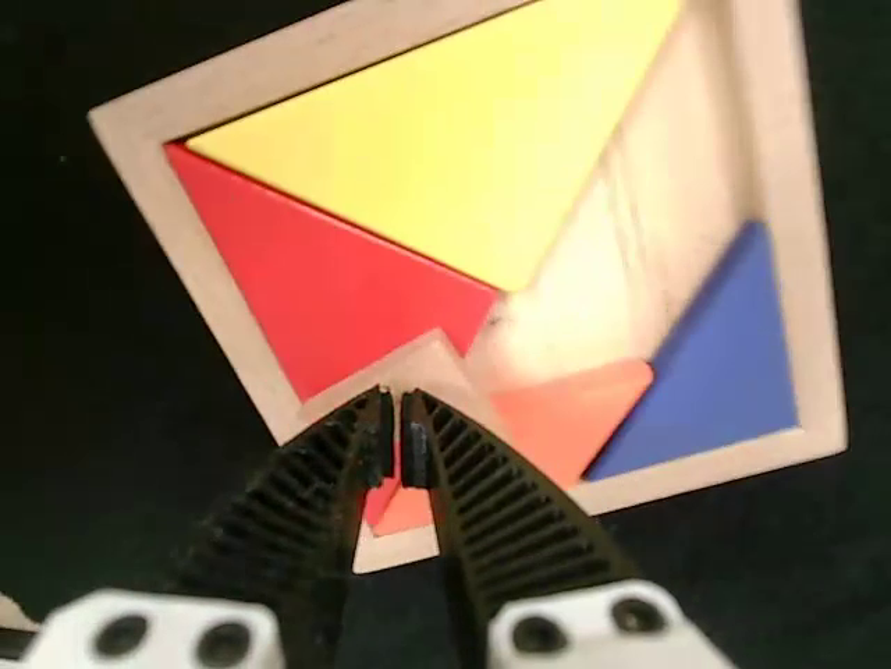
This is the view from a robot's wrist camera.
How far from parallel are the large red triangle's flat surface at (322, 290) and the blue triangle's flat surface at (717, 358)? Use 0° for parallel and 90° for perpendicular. 6°
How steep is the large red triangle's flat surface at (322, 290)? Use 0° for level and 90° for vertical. 1°
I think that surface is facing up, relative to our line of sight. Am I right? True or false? false
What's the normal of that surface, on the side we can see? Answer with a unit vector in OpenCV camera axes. (0.02, 0.45, -0.89)
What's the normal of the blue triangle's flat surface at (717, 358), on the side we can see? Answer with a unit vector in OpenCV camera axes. (0.02, 0.35, -0.94)
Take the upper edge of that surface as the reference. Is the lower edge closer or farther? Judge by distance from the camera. farther
